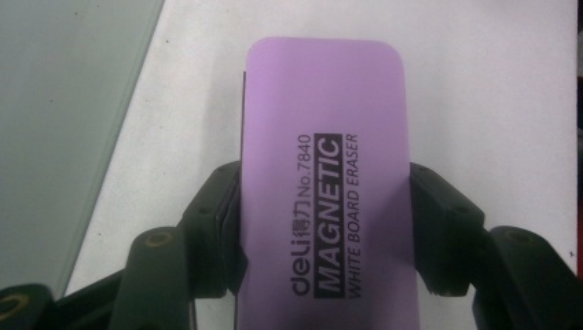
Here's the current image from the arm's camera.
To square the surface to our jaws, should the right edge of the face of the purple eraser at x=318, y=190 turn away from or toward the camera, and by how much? Turn it toward the camera by 4 degrees.
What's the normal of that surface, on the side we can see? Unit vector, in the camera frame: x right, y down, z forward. x=0.06, y=-0.16, z=-0.98
